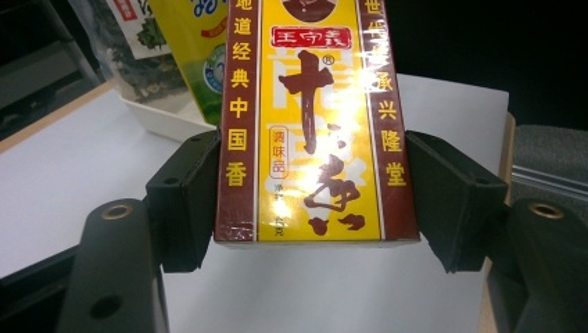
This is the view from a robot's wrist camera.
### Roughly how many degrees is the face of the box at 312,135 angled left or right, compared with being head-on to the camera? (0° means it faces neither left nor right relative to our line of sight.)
7 deg right

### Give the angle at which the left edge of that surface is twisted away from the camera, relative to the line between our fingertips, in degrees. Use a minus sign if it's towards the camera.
-3

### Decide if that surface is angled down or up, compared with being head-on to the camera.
up

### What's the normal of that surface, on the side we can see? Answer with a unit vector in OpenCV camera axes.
x=0.05, y=-0.33, z=-0.94

